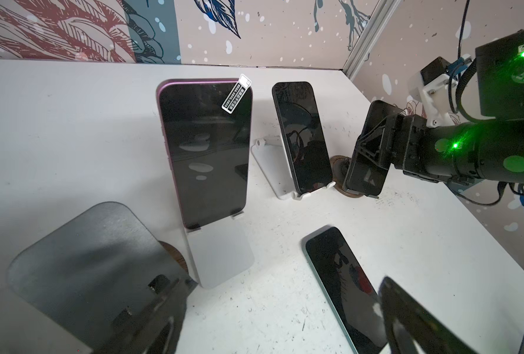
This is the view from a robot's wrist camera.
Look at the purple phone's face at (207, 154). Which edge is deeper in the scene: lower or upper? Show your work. Normal (right, down, forward): (0.49, 0.59, -0.64)
Result: The lower edge
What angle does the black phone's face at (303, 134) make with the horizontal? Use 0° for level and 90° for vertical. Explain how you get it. Normal (right, down, forward): (0.44, -0.03, -0.90)
Up: (0.24, -0.56, -0.79)
Result: 33 deg
